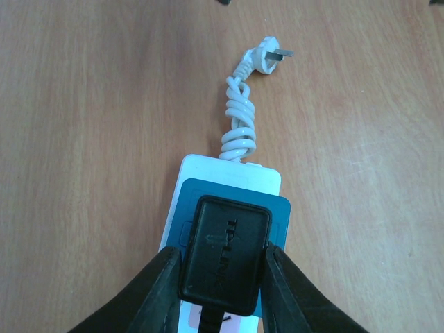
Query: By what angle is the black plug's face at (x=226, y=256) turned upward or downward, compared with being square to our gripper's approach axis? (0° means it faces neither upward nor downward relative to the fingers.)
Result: 45° upward
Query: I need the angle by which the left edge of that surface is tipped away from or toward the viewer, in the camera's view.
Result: 2° away from the viewer
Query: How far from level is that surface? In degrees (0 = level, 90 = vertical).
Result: 2°
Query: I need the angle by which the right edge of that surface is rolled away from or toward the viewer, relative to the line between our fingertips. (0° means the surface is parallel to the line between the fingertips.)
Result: 2° toward the viewer
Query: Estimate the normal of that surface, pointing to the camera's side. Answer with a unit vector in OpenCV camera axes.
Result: (-0.04, -0.33, -0.94)
